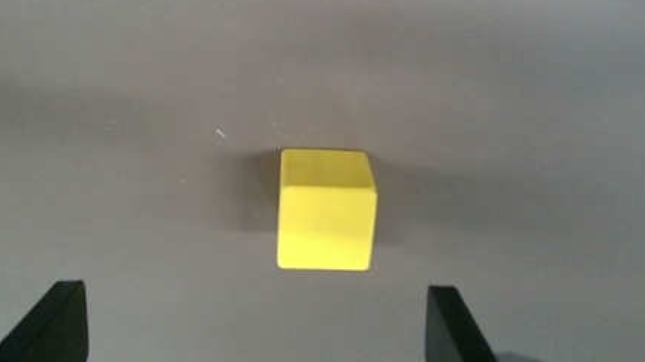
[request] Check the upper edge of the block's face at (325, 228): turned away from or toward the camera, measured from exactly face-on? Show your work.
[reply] Normal (right, down, forward): [0.04, 0.43, -0.90]
Result: toward the camera
